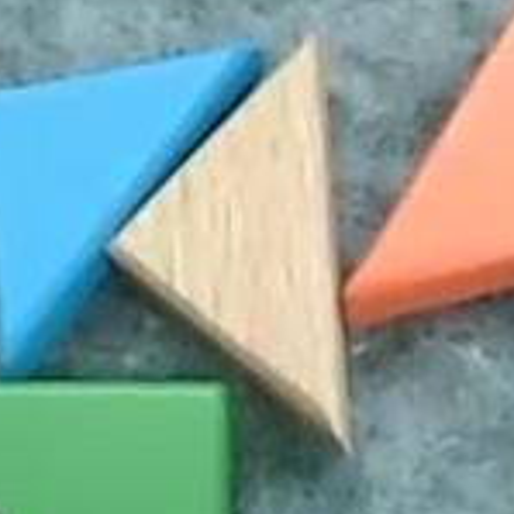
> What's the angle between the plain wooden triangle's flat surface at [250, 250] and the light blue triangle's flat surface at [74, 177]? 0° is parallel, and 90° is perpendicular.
4°.
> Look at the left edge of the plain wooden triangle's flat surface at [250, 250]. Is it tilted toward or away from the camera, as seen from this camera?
Away.
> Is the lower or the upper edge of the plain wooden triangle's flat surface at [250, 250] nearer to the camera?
Lower.
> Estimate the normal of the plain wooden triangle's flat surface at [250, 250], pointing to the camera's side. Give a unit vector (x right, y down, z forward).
x=-0.14, y=-0.41, z=-0.90
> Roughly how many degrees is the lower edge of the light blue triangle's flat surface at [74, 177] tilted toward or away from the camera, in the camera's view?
Toward by 26°.
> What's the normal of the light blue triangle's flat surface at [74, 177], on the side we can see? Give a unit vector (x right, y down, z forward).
x=-0.07, y=-0.39, z=-0.92
